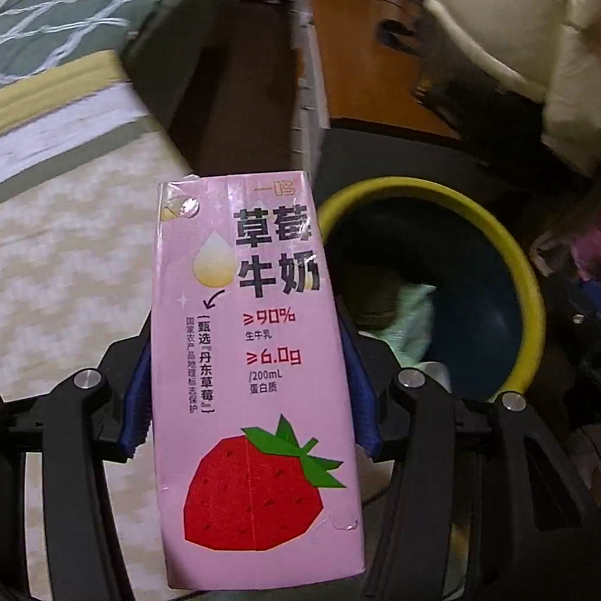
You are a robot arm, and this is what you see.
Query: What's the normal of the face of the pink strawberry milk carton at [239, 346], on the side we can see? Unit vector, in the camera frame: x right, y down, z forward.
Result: x=0.08, y=-0.38, z=-0.92
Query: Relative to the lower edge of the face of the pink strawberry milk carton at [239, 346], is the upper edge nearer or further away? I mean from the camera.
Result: Further away
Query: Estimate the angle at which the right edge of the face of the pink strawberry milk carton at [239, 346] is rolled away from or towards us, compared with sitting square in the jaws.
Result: 4° towards
